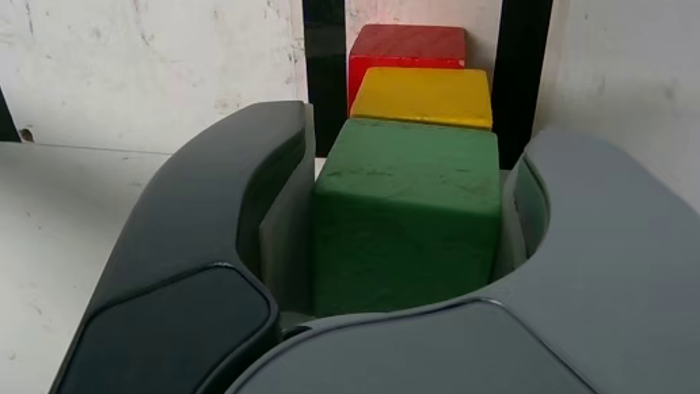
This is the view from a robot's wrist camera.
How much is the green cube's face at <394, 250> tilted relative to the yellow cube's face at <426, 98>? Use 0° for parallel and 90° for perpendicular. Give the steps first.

Normal (right, down, forward): (-0.19, 0.41, -0.89)
Other normal: (0.01, -0.86, -0.52)
Result: 84°

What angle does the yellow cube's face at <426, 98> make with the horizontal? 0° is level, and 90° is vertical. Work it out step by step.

Normal (right, down, forward): (0.01, -0.86, -0.52)
Up: (-0.15, 0.54, -0.83)
Result: 88°

